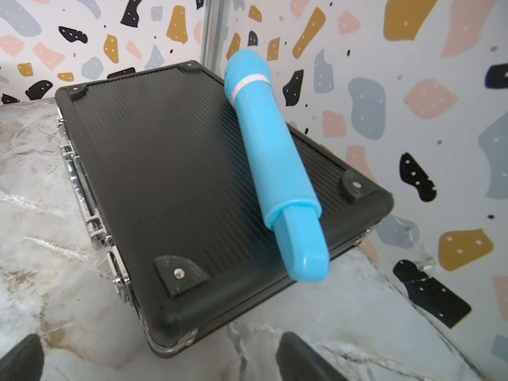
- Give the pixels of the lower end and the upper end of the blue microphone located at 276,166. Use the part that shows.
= 314,282 and 238,51
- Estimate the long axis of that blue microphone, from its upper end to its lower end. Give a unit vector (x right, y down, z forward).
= [0.19, 0.77, -0.61]
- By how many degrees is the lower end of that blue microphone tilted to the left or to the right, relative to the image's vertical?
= 18 degrees right
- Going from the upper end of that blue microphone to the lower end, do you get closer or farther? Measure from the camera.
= closer
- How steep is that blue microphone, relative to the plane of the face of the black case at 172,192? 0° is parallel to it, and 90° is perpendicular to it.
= 5 degrees
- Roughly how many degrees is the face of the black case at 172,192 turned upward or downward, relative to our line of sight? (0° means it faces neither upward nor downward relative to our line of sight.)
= 45 degrees up
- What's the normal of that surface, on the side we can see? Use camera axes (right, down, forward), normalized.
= [0.26, -0.71, -0.65]
